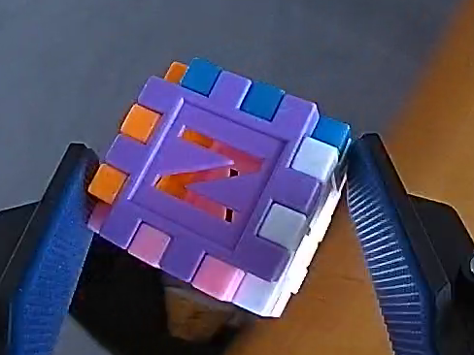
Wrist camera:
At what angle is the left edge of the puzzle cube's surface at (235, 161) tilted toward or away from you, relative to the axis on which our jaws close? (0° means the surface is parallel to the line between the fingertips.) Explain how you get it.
Normal (right, down, forward): x=-0.04, y=-0.22, z=-0.97
Line between the fingertips: x=1.00, y=0.00, z=0.03
Result: 4 degrees away from me

